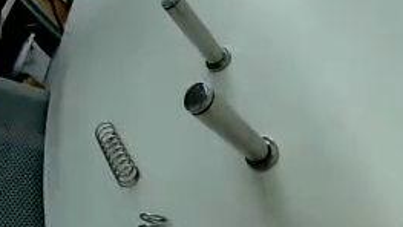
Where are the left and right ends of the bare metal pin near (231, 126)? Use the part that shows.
(189, 88) and (274, 164)
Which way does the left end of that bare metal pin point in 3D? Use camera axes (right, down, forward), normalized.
x=-0.54, y=-0.44, z=-0.72
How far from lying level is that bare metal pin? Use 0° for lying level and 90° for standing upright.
90°
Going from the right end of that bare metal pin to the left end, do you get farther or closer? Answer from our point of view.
closer
